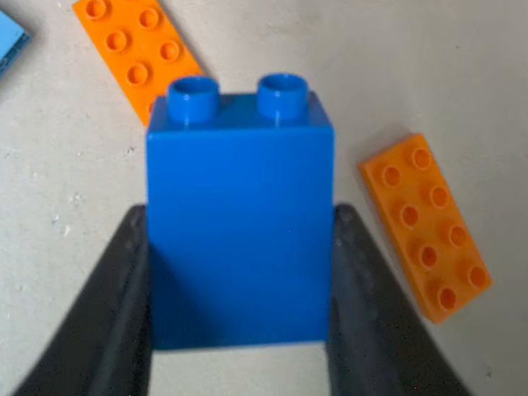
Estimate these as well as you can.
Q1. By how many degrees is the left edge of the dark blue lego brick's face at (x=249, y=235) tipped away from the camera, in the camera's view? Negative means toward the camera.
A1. -6

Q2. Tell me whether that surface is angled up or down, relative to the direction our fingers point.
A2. Up

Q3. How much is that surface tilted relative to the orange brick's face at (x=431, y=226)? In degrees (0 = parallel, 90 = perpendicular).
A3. 22 degrees

